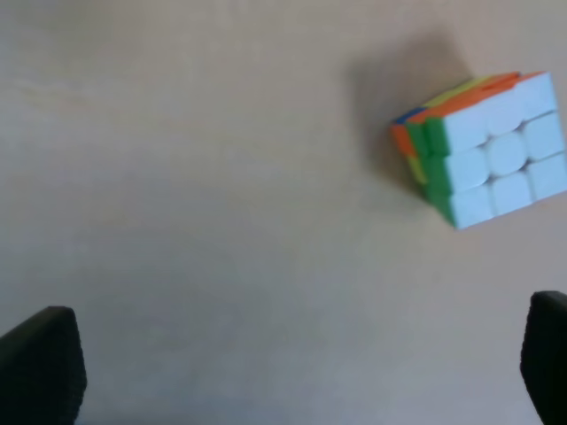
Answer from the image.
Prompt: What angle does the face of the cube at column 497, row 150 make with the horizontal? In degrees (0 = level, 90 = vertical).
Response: 2°

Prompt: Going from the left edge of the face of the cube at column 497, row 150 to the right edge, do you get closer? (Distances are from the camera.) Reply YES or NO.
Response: NO

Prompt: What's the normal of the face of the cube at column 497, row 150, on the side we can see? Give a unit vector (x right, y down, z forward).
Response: (0.11, 0.20, -0.97)

